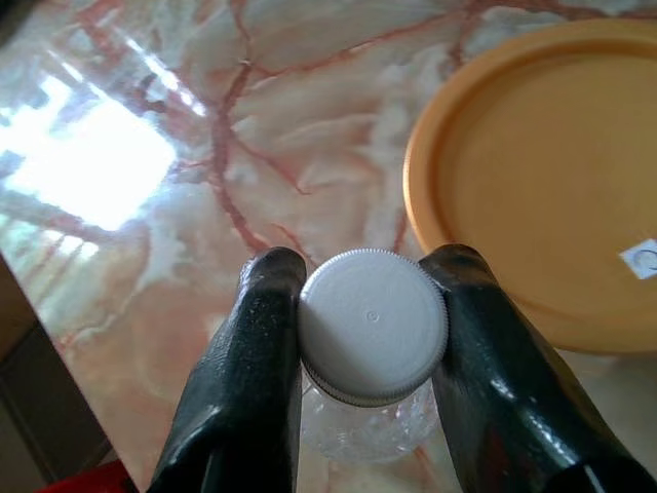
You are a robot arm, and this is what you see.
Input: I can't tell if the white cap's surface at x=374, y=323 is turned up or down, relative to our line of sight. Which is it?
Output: up
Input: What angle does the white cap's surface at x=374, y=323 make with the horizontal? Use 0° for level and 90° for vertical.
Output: 13 degrees
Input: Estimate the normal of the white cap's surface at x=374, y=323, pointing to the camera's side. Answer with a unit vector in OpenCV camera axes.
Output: [-0.09, -0.40, -0.91]
